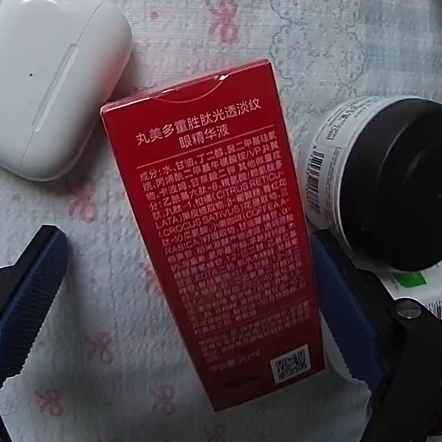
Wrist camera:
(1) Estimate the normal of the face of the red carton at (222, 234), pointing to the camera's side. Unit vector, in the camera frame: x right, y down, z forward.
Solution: (0.24, 0.34, -0.91)
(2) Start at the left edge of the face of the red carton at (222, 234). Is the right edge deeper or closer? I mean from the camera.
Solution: deeper
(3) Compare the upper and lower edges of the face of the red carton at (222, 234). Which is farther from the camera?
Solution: lower
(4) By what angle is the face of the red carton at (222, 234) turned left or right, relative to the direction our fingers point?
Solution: 8° right
